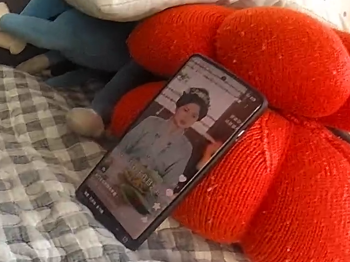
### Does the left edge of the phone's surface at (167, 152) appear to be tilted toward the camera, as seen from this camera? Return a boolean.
false

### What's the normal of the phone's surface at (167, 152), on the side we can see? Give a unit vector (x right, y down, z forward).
(-0.38, -0.37, -0.85)

